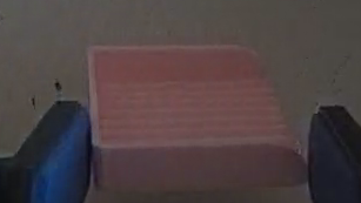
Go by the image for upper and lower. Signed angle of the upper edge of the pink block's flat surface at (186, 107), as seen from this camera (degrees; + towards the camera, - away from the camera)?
-54
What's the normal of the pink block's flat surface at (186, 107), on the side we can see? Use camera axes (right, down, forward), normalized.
[0.04, -0.81, -0.58]
